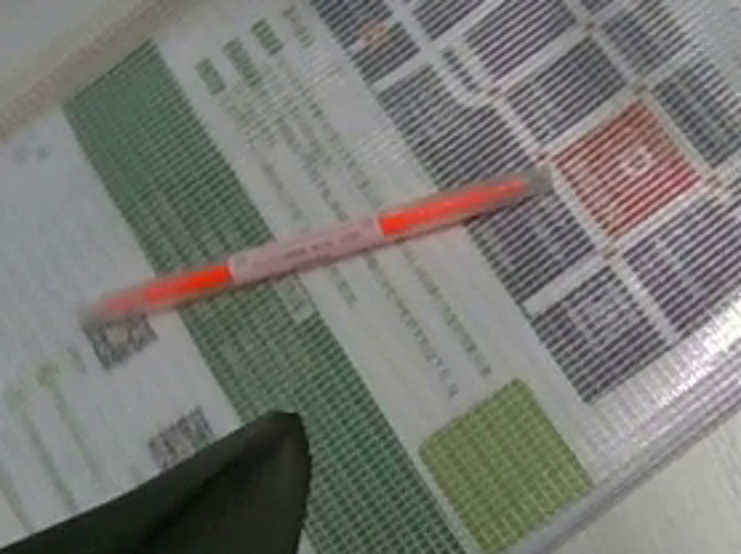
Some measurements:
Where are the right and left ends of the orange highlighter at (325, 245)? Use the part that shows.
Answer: (548, 180) and (85, 317)
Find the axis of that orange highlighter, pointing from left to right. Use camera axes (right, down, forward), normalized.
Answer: [0.93, -0.28, -0.25]
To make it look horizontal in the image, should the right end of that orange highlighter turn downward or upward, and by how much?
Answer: turn it 16 deg down
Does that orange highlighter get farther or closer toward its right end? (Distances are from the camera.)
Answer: closer
